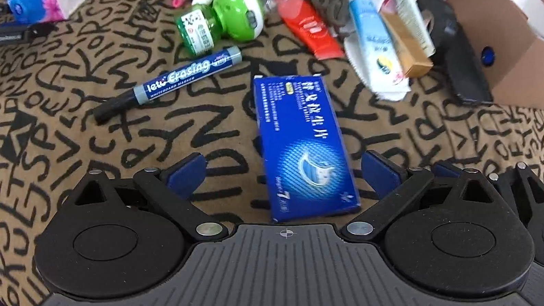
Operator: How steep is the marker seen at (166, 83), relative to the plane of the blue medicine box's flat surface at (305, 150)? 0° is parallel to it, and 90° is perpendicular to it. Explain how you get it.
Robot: Ends: left (94, 117); right (241, 52)
Axis, right to left (right, down, forward): [-0.85, 0.46, -0.24]
Other normal: [0.09, -0.41, -0.91]
Result: 3°
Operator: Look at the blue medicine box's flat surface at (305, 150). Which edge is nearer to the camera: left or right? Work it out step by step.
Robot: Normal (right, down, forward): [0.09, -0.41, -0.91]
Result: the left edge
